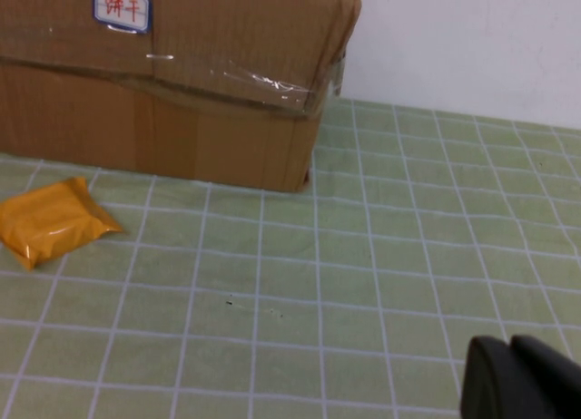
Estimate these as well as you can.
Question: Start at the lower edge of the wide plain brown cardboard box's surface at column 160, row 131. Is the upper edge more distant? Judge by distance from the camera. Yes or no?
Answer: no

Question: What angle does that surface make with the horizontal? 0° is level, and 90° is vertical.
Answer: 86 deg

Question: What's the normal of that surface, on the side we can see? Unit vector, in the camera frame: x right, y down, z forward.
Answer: x=-0.03, y=0.73, z=-0.68

